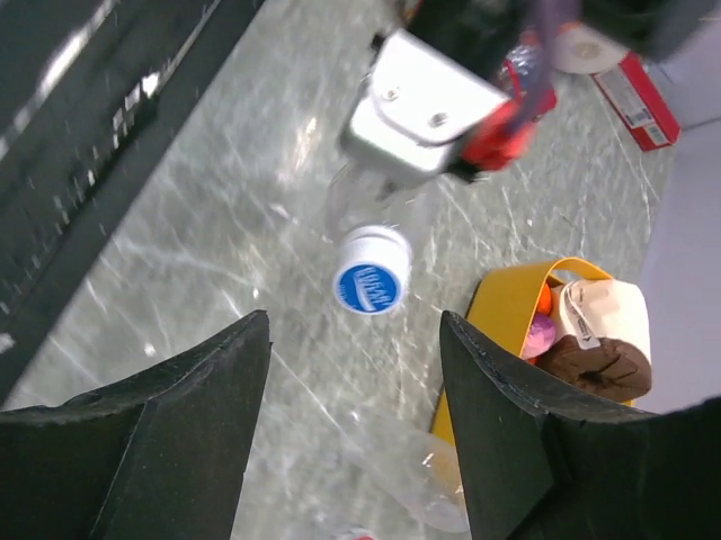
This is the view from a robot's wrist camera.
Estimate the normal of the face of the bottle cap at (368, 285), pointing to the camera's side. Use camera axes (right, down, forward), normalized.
[-0.13, 0.54, -0.83]

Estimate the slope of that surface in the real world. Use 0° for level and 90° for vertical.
47 degrees

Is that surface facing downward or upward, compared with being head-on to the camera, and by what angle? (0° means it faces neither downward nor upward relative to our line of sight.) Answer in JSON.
{"direction": "down", "degrees": 35}

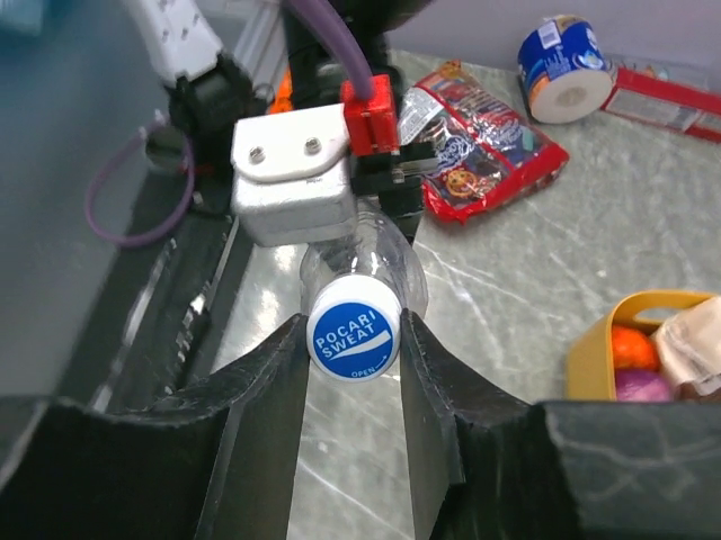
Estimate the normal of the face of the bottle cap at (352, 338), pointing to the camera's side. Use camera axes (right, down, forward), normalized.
[-0.03, 0.21, -0.98]

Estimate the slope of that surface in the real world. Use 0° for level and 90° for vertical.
36 degrees

